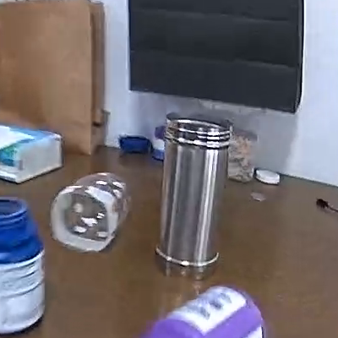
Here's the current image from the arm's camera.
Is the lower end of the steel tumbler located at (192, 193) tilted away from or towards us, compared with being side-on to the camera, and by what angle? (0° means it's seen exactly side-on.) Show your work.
Ends: lower (183, 269); upper (198, 117)
Axis, upper to lower (right, down, forward): x=-0.08, y=0.95, z=0.30
Result: 20 degrees away
